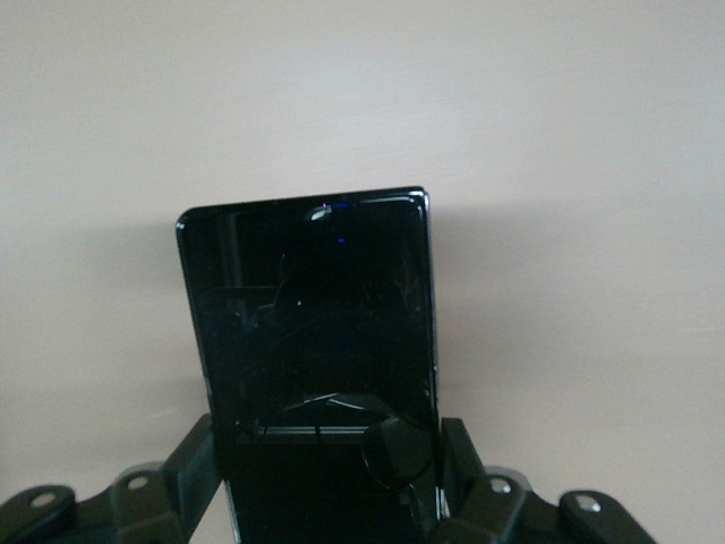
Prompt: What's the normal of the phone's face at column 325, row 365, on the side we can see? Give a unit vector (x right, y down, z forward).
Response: (-0.05, 0.21, -0.98)

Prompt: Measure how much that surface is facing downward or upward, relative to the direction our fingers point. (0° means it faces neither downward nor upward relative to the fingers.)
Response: 6° downward.

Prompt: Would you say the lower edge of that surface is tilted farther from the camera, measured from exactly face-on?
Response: Yes.

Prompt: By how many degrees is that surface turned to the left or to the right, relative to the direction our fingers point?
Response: 3° to the left.

